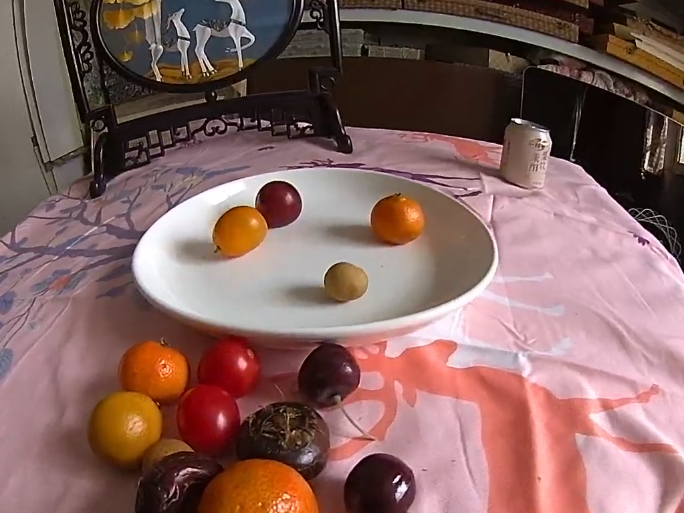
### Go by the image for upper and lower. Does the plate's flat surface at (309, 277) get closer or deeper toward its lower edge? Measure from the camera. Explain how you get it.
Normal (right, down, forward): x=0.01, y=-0.87, z=-0.50
Result: closer

